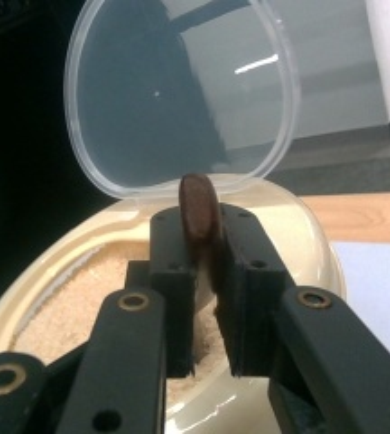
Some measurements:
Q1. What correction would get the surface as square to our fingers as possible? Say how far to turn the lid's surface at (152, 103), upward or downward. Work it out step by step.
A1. Normal (right, down, forward): [-0.53, 0.36, -0.77]
Fingers: [-0.08, -0.31, 0.95]
Result: turn it 9 deg upward

